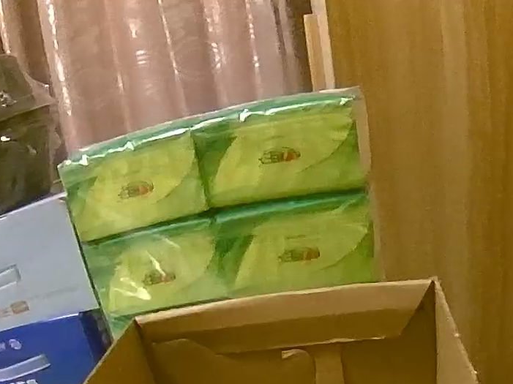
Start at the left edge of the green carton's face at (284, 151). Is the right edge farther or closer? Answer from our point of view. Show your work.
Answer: Normal (right, down, forward): (-0.23, 0.17, -0.96)
Result: closer
